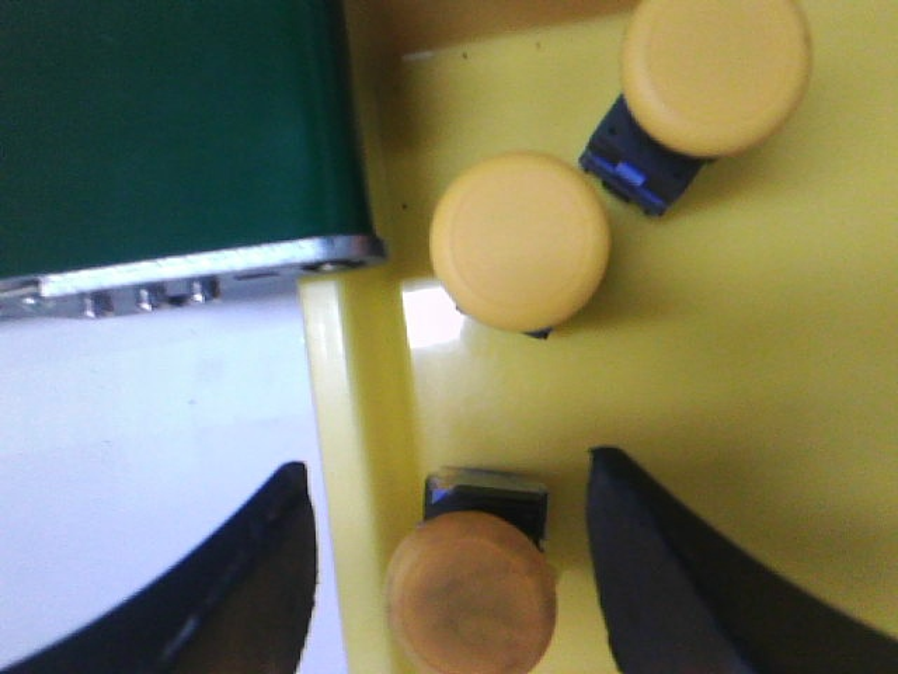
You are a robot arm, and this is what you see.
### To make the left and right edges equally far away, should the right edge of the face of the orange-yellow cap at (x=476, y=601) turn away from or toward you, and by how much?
Turn it away from me by 3°.

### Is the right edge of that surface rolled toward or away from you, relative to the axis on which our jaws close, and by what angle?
Toward me by 5°.

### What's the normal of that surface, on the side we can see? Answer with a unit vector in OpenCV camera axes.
x=-0.09, y=-0.01, z=-1.00

